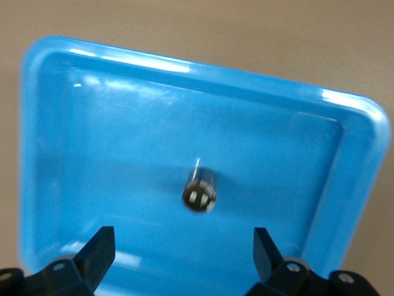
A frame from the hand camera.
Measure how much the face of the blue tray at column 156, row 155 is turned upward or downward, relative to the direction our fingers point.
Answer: 8 deg downward.
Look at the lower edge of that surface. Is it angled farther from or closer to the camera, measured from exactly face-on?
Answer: Farther from the camera.
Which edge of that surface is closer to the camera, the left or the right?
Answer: The right edge.
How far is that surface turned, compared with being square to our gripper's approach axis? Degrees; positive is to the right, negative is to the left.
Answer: -4
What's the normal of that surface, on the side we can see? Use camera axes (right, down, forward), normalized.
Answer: (-0.08, 0.21, -0.97)
